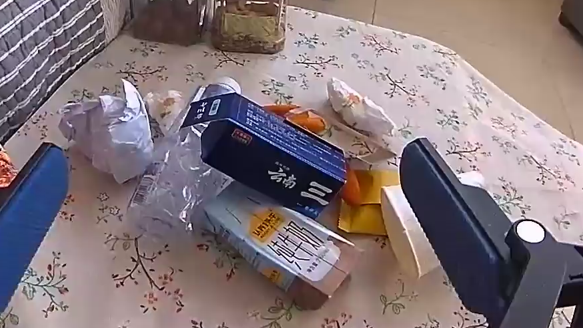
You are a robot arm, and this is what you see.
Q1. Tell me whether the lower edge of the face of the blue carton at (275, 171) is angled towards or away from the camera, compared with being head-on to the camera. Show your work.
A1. Normal (right, down, forward): x=0.11, y=0.40, z=-0.91
Result: Away

